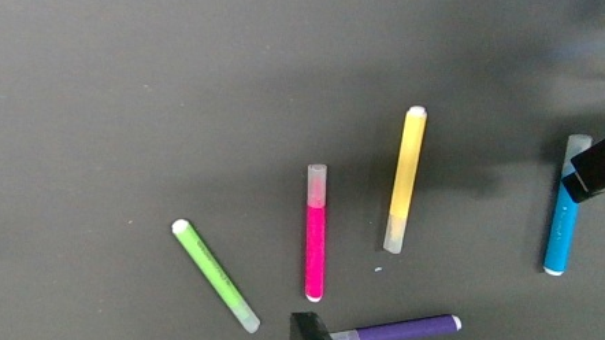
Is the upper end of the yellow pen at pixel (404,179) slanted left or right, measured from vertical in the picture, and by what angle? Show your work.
Ends: upper (417,105); lower (391,252)
Result: 10 degrees right
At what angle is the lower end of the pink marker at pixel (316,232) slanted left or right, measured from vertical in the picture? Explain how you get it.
Ends: lower (314,301); upper (317,165)
Result: 1 degree left
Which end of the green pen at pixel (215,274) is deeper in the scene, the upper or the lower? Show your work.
Ends: lower (256,330); upper (176,220)
Axis, upper to lower (right, down, forward): [0.46, 0.77, 0.44]
Result: Lower
